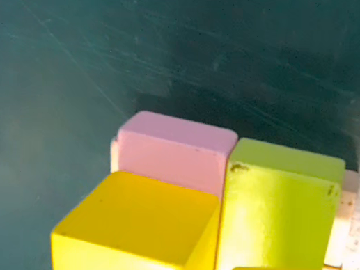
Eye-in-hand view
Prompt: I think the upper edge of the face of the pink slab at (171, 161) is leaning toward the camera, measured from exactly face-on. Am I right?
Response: Yes

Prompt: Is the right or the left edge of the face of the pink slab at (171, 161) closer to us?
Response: The right edge

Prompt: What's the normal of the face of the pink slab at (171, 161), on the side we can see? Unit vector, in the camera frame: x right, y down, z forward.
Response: x=-0.34, y=0.25, z=-0.91

